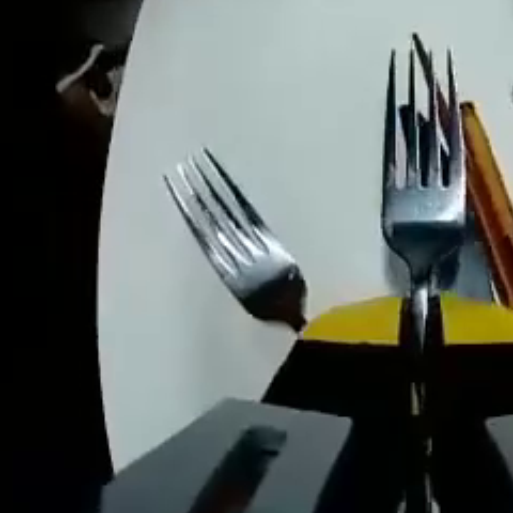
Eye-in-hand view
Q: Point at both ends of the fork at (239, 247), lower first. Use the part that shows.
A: (303, 327) and (182, 162)
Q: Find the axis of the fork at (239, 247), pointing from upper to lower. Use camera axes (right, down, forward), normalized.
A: [0.55, 0.74, -0.39]
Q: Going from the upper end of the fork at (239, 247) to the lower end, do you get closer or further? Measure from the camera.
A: Closer
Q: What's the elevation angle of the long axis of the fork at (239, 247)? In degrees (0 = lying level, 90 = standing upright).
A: 1 degree
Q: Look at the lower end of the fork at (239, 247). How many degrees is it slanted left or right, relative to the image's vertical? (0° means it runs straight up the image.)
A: Right by 36 degrees
